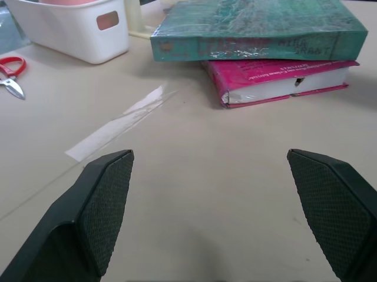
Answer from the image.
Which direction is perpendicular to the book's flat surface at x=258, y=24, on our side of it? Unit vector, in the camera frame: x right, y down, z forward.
[-0.09, -0.72, -0.69]
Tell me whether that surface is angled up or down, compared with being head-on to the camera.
Up
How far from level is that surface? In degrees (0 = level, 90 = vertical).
3°
